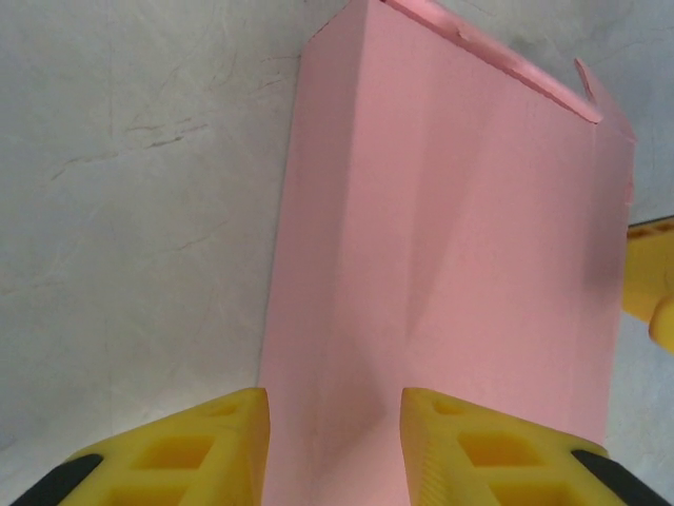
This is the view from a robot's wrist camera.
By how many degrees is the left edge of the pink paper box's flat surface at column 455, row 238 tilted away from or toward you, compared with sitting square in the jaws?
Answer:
Toward me by 33 degrees
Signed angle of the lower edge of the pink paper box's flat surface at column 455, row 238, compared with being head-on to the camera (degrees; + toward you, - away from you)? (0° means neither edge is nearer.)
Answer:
-1
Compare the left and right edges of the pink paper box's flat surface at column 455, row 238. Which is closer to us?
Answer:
The left edge
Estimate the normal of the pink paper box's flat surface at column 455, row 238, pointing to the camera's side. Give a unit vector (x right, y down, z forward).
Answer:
(0.56, 0.03, -0.83)
